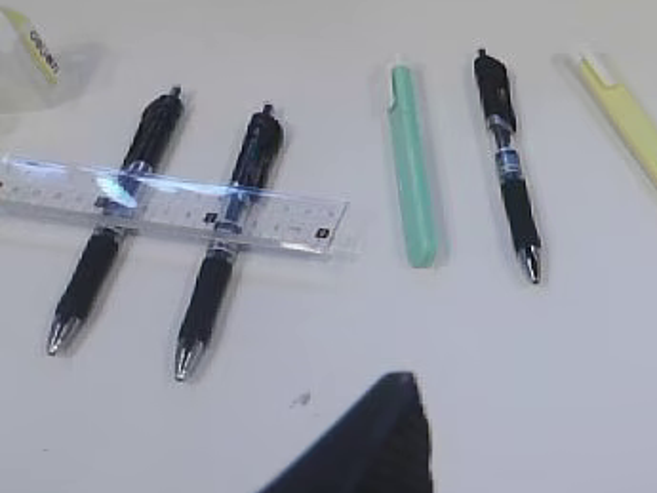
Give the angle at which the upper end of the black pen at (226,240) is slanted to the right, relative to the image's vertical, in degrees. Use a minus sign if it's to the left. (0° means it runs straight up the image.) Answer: 19
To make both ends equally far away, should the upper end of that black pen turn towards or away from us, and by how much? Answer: turn it towards us by 33°
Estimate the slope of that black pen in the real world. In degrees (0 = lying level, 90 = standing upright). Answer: 1°
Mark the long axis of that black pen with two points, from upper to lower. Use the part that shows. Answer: (272,106) and (178,381)
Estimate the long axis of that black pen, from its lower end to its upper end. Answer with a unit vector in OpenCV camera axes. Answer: x=0.19, y=-0.81, z=0.55
